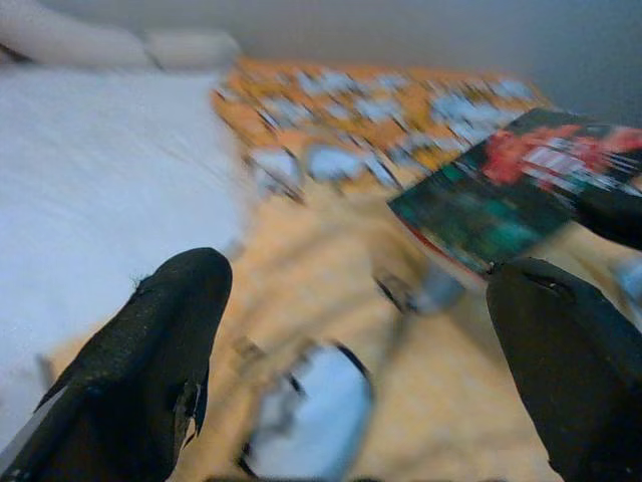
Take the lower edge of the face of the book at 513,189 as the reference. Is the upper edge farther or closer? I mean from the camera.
Farther
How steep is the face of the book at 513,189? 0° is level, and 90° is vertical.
25 degrees
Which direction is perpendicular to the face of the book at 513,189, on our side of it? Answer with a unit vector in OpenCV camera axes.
[-0.39, -0.63, -0.67]
